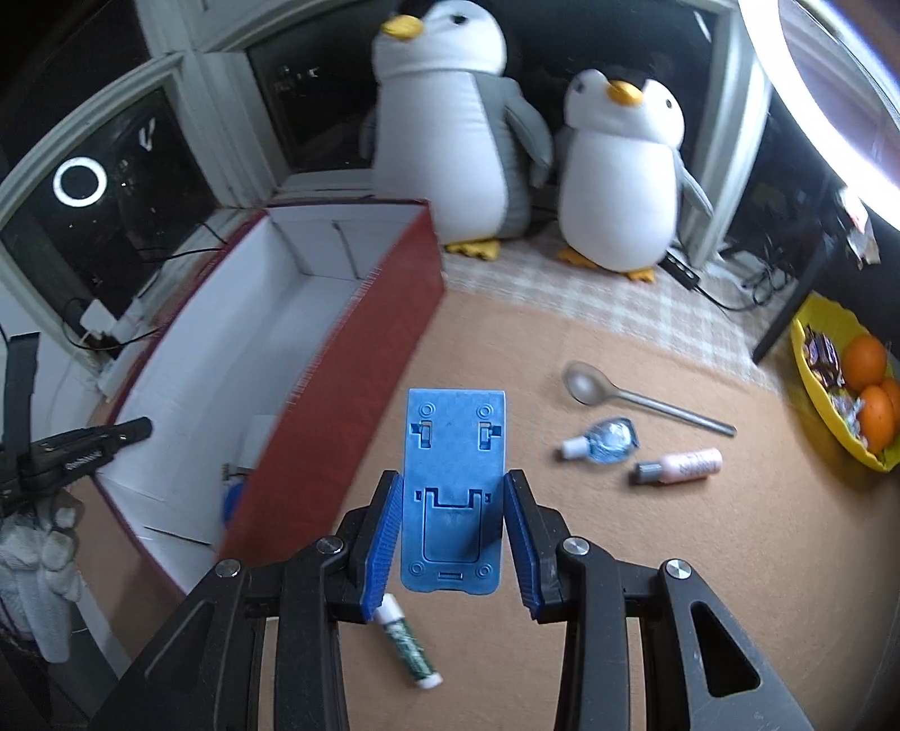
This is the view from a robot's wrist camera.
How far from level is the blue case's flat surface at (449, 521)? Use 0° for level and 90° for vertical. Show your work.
Normal (right, down, forward): [-0.02, -0.25, -0.97]
Up: [-0.10, -0.55, -0.83]
Result: 20°
